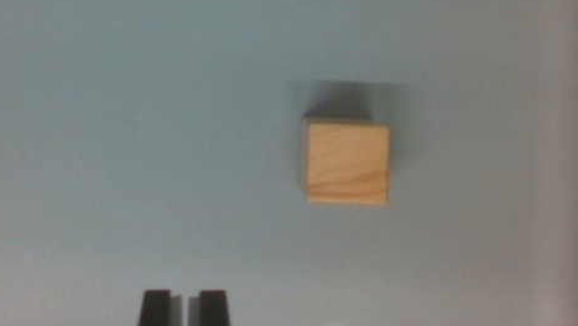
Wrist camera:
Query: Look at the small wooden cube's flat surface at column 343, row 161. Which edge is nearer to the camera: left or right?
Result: left
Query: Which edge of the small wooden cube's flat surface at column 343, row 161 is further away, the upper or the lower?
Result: lower
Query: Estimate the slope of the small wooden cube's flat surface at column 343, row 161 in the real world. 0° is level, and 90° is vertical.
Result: 1°
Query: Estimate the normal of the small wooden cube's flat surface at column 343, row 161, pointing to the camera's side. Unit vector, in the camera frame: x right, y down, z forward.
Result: [0.09, 0.16, -0.98]
